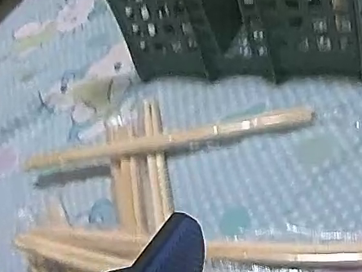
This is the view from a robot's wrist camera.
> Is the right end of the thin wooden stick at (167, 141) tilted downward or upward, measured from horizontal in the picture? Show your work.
Ends: right (314, 115); left (23, 166)
Result: up
